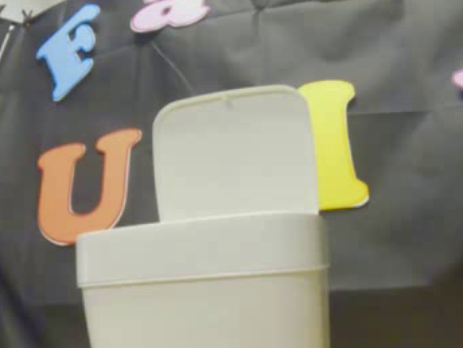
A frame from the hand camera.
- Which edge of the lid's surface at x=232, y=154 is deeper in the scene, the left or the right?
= Left.
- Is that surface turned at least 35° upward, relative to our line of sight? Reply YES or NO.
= NO
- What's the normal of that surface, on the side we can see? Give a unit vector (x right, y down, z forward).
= [-0.27, -0.20, -0.94]
